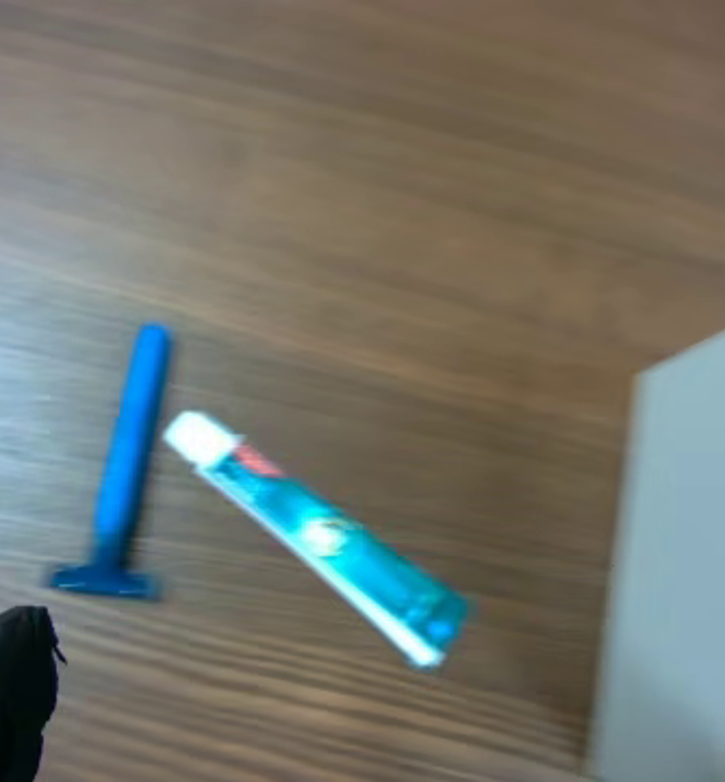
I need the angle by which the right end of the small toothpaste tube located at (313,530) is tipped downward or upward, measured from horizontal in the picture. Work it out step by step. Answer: Ends: right (454,643); left (175,418)
Result: Down by 39 deg
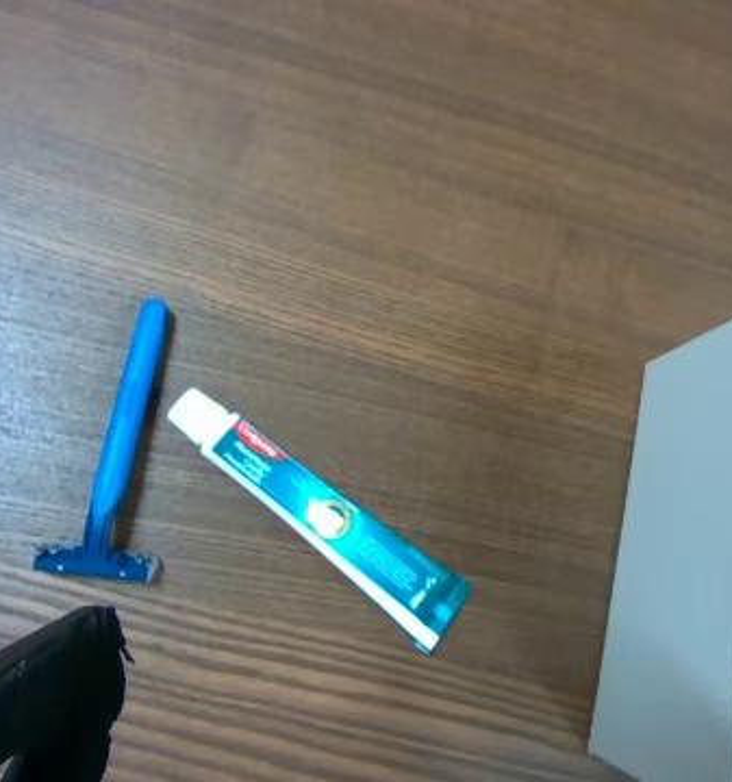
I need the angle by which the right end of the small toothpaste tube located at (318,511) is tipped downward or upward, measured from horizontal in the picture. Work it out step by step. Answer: Ends: right (455,619); left (177,400)
Result: Down by 38 deg
